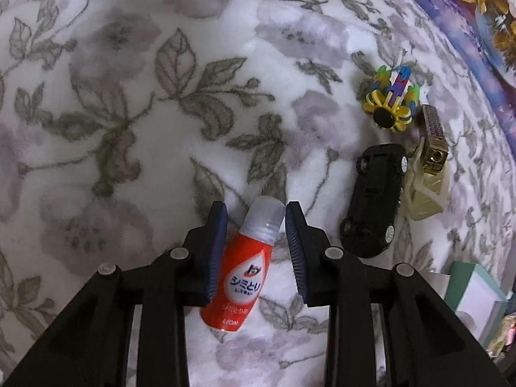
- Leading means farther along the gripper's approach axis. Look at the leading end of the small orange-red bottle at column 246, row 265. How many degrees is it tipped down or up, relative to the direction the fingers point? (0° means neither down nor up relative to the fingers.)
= up by 50 degrees
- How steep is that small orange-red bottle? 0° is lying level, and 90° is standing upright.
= 7 degrees
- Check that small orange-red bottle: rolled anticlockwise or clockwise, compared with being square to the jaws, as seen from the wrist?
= clockwise
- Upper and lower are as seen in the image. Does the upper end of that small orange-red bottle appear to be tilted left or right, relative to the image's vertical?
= right
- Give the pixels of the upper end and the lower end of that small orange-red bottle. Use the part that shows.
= column 270, row 195 and column 220, row 332
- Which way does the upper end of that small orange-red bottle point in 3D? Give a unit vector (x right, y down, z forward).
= (0.32, -0.92, 0.24)
